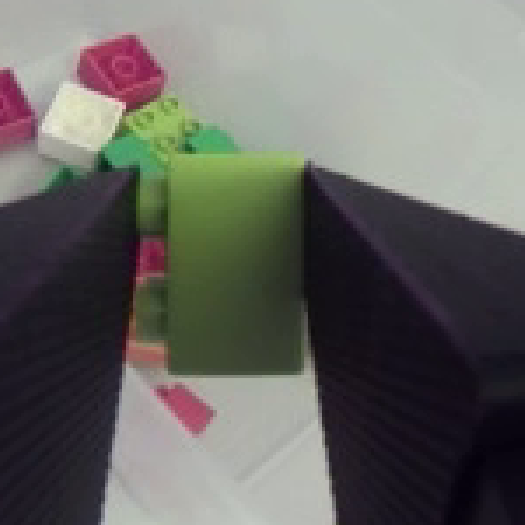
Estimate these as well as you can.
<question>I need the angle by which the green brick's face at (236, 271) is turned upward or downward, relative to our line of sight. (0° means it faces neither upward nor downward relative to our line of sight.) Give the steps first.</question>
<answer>Normal (right, down, forward): (0.05, 0.27, -0.96)
Result: Down by 16 deg</answer>
